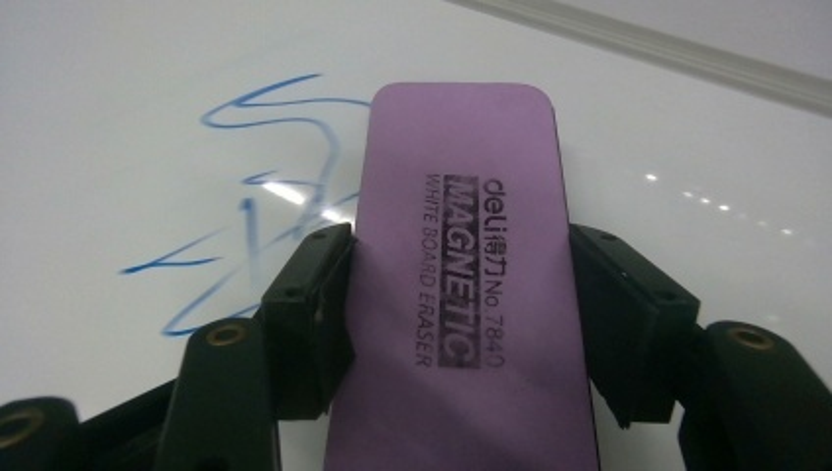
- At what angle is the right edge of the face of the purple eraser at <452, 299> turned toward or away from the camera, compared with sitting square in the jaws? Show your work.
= Normal (right, down, forward): [-0.06, -0.40, -0.91]
Line between the fingertips: [1.00, 0.01, 0.01]
Result: 4 deg toward
